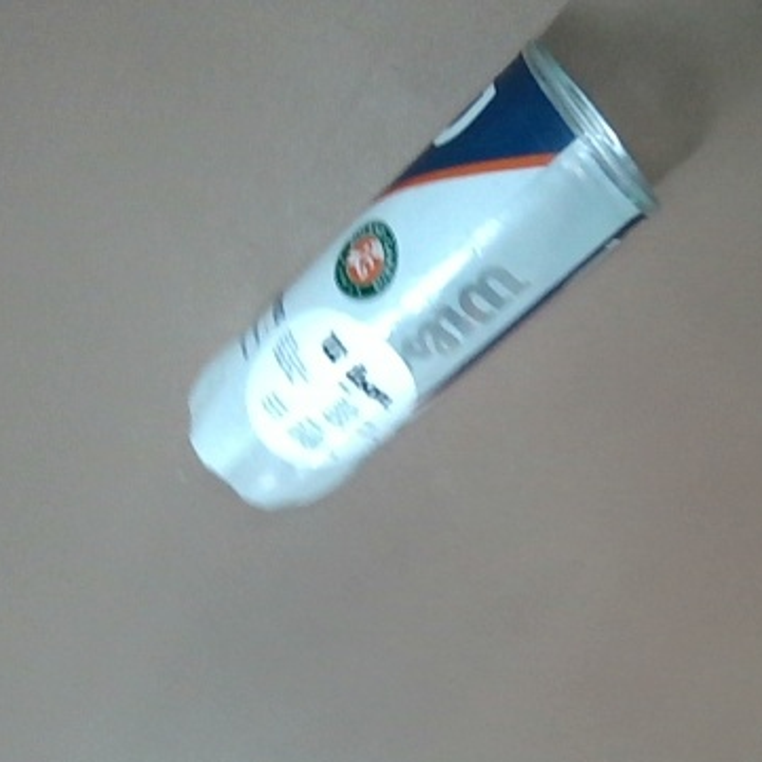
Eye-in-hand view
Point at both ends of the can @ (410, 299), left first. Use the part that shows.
(225, 482) and (601, 113)
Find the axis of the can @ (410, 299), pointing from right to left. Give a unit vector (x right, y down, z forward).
x=-0.65, y=0.63, z=0.42
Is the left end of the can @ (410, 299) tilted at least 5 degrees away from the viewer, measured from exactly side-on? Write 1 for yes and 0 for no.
1
